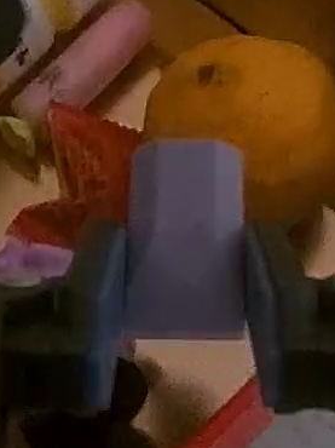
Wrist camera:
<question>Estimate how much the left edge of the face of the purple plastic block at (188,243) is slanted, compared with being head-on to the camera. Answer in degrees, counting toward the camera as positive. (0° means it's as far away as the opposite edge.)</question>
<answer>-2</answer>
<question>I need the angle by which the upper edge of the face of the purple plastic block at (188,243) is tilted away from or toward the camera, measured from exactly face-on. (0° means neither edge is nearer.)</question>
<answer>away from the camera by 21°</answer>
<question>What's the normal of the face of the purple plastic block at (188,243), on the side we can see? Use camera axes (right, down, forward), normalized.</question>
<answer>x=-0.05, y=-0.38, z=-0.93</answer>
